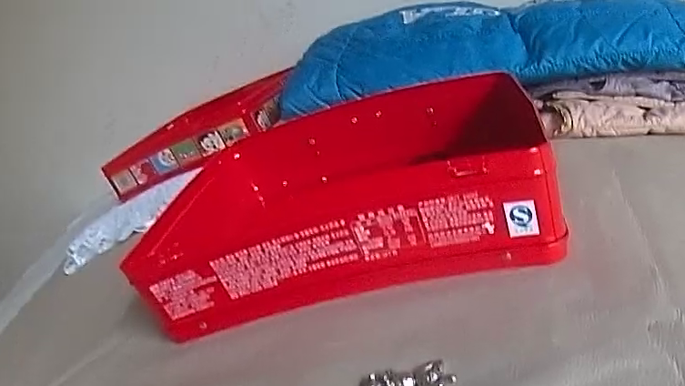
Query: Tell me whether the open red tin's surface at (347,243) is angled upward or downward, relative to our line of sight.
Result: downward
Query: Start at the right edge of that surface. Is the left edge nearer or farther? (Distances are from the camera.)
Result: farther
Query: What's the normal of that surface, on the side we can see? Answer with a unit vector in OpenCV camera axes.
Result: [-0.15, 0.36, -0.92]
